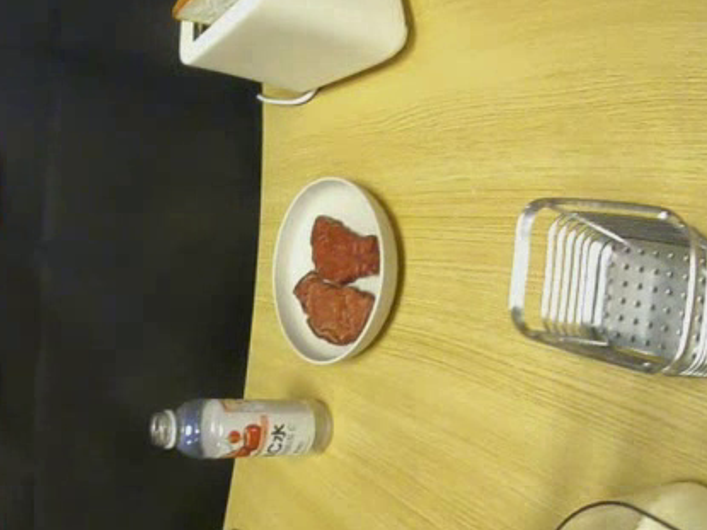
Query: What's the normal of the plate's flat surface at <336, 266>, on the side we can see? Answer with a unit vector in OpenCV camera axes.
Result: [-0.78, -0.09, -0.62]
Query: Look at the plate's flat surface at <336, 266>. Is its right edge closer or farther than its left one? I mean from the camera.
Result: Closer
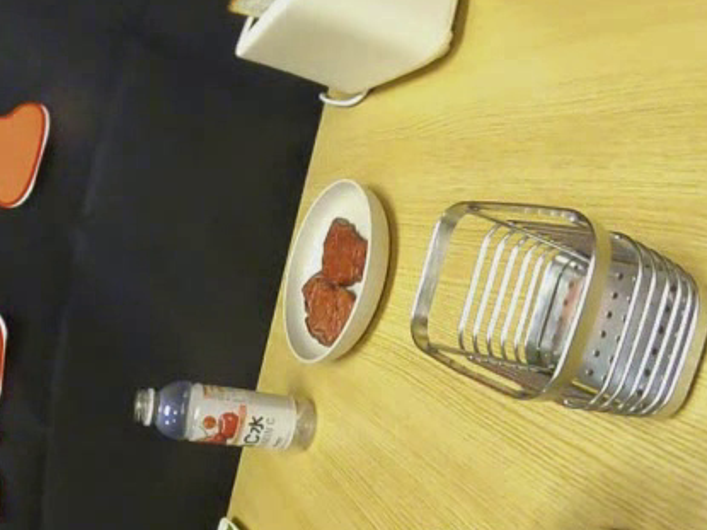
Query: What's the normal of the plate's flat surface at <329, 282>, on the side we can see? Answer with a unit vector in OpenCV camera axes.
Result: [-0.86, -0.22, -0.45]
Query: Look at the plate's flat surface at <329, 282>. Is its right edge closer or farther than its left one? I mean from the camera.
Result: Closer
